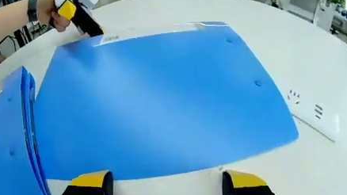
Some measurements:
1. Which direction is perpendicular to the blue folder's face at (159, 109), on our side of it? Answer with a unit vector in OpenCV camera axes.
x=-0.03, y=-0.68, z=-0.73
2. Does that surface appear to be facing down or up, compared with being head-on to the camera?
Up
